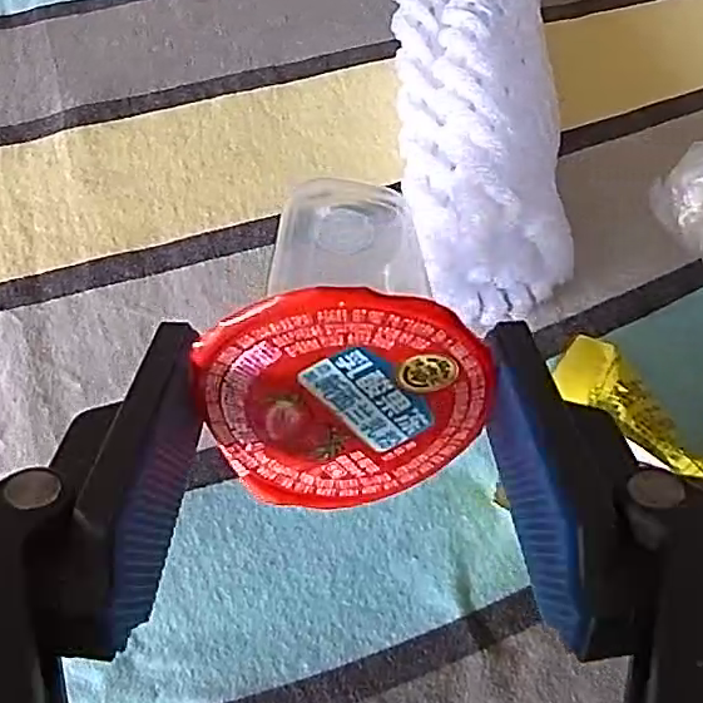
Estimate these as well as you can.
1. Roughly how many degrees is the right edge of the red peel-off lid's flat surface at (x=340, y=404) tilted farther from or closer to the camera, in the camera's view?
farther by 2 deg
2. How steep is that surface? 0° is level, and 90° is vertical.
65 deg
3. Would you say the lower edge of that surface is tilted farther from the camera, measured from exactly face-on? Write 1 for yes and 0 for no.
1
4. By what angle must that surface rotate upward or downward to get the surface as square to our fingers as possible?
turn it up by 7 deg
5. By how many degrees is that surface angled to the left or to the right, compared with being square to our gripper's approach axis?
right by 2 deg
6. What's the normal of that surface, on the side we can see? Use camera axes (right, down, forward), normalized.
x=0.04, y=0.62, z=-0.78
